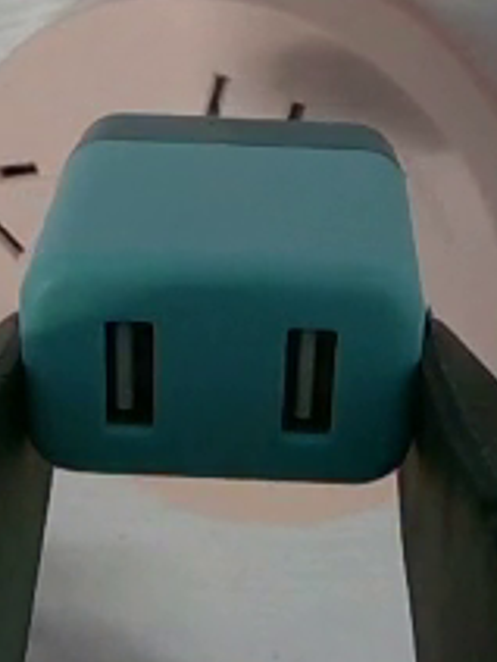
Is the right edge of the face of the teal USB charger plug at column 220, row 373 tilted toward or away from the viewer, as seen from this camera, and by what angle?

4 degrees toward the viewer

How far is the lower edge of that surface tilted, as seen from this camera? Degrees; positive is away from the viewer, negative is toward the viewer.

25

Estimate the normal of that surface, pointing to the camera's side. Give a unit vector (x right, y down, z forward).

(-0.05, 0.39, -0.92)

